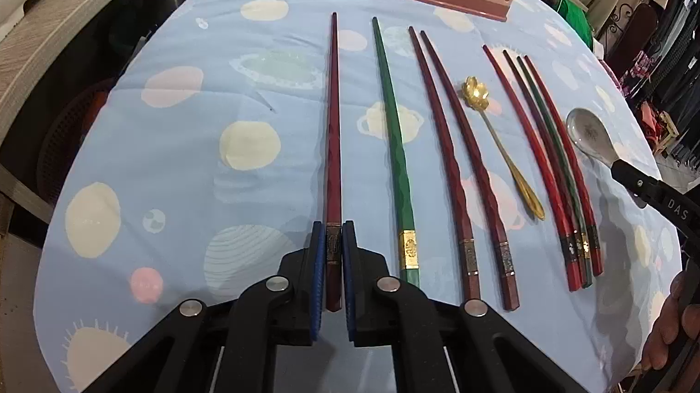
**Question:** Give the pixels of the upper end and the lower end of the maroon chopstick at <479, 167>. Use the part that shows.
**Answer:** <421, 31> and <512, 310>

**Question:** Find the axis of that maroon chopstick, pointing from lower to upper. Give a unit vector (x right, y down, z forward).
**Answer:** (-0.08, -0.91, 0.40)

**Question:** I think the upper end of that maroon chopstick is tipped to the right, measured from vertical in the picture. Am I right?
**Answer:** no

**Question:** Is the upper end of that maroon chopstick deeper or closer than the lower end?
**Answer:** deeper

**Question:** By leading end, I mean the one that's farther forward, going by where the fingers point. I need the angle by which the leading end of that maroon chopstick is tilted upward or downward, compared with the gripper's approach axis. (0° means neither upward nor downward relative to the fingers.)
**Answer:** 42 deg upward

